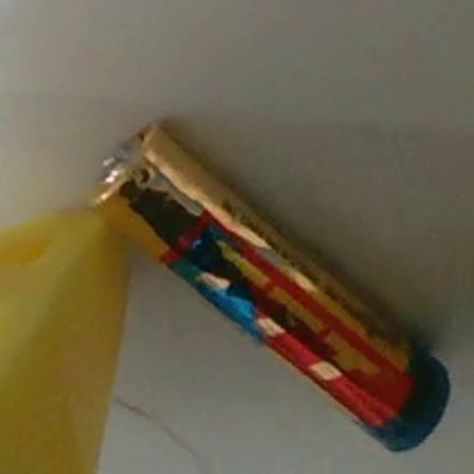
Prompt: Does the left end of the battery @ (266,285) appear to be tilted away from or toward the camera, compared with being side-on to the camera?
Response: toward the camera

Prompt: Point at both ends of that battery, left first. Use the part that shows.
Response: (111,154) and (434,426)

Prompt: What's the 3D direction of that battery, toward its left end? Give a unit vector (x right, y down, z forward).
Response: [-0.75, -0.61, -0.25]

